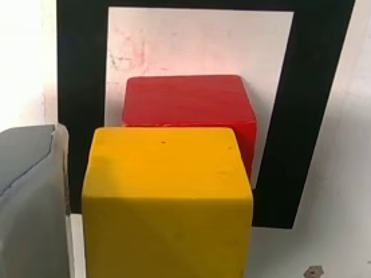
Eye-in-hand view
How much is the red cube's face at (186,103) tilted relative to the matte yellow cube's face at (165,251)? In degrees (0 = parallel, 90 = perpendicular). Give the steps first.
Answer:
Normal (right, down, forward): [0.03, -0.87, -0.49]
Other normal: [0.04, 0.34, -0.94]
Result: 80°
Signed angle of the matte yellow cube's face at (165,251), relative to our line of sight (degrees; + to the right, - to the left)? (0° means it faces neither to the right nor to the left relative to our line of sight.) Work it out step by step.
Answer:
Normal (right, down, forward): [0.04, 0.34, -0.94]
Result: 0
